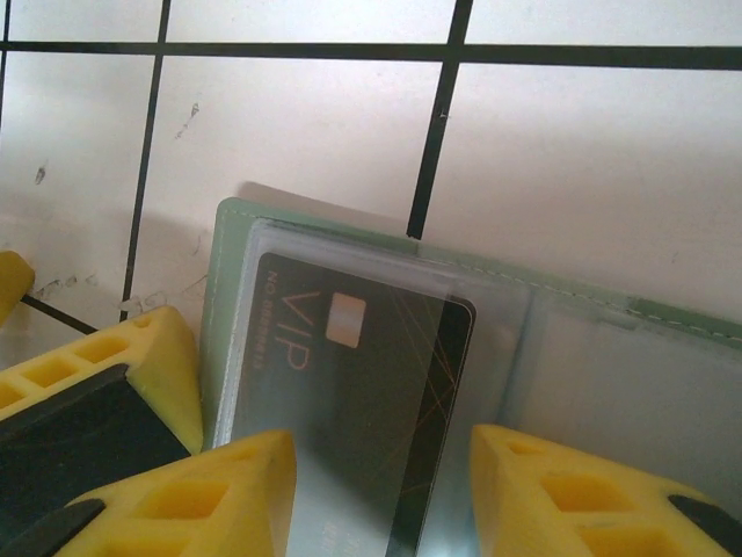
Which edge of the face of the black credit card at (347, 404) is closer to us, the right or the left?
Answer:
Right.
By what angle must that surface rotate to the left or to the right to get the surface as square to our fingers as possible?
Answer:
Turn it 29° right.
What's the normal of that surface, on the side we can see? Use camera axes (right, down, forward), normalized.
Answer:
x=-0.46, y=0.03, z=-0.88
